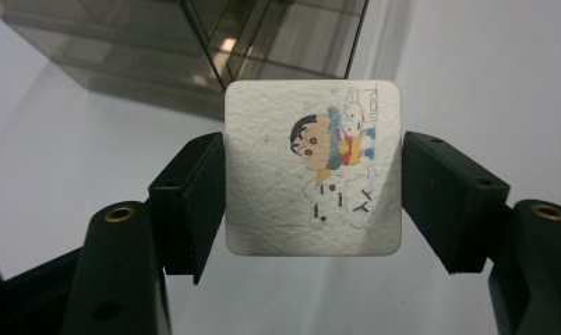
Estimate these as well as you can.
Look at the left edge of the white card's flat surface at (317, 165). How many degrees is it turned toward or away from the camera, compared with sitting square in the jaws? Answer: 3 degrees away
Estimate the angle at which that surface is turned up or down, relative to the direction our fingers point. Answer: 17 degrees up
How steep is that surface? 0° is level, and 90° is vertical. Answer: 22 degrees
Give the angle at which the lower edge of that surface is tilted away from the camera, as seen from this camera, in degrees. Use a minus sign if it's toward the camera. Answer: 0
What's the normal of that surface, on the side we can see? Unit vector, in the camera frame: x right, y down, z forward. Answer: [-0.09, 0.01, -1.00]
